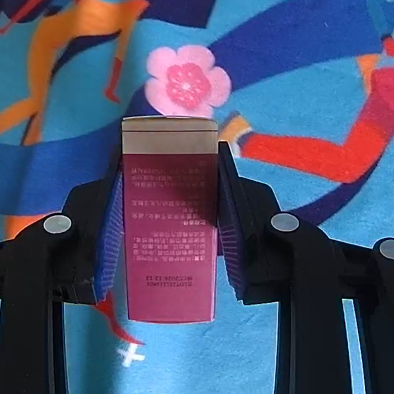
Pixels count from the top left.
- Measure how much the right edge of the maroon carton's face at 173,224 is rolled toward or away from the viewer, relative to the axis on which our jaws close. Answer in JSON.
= {"direction": "toward", "degrees": 3}
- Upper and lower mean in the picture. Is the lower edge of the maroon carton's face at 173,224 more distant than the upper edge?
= Yes.
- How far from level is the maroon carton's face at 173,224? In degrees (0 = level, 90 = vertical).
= 14 degrees.
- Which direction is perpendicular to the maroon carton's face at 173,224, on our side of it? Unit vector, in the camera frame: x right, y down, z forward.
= [0.02, 0.14, -0.99]
